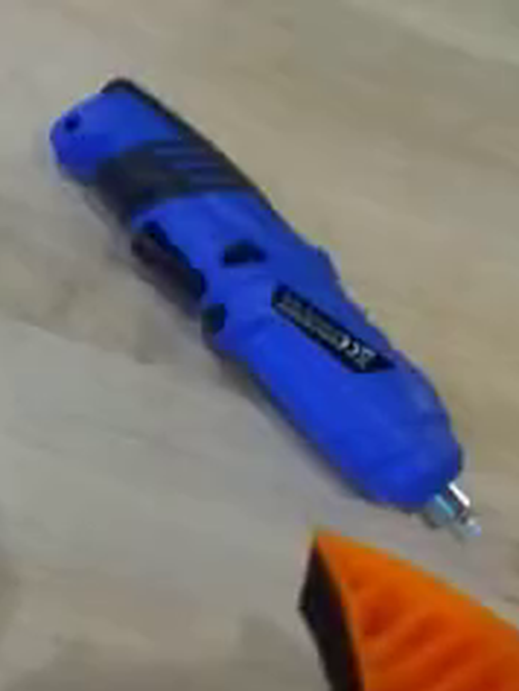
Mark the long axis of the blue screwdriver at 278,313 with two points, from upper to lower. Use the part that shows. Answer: 89,91 and 469,537
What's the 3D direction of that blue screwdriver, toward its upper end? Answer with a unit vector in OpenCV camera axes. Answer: [-0.64, -0.76, 0.04]
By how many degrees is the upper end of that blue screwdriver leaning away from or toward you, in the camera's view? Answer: Away from me by 3 deg
